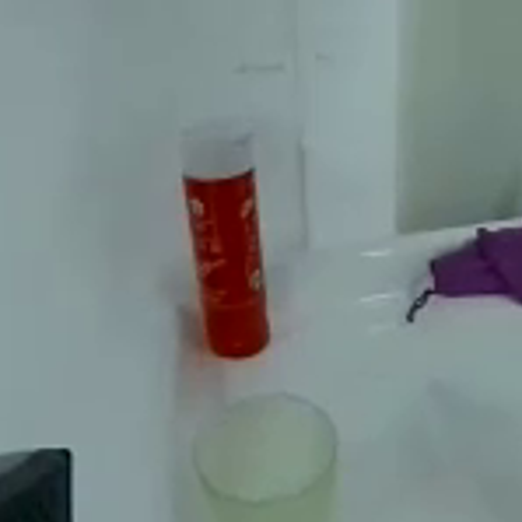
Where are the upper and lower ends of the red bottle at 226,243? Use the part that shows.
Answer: 218,127 and 237,359
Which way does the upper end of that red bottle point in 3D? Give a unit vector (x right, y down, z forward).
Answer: [-0.05, -0.86, -0.50]
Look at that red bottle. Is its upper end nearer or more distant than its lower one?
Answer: Nearer
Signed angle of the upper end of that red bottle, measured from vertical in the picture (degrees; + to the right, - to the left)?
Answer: -5
